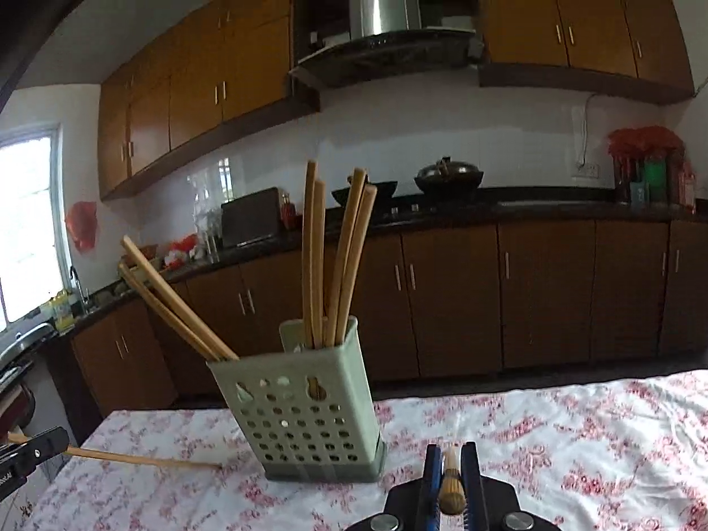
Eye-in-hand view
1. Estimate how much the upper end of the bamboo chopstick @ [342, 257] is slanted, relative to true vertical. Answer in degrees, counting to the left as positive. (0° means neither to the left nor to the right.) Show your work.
Ends: upper [362, 169]; lower [327, 346]
Axis, lower to upper (right, down, forward): x=0.17, y=-0.86, z=-0.48
Up: x=-0.17, y=-0.97, z=-0.18
Result: -19
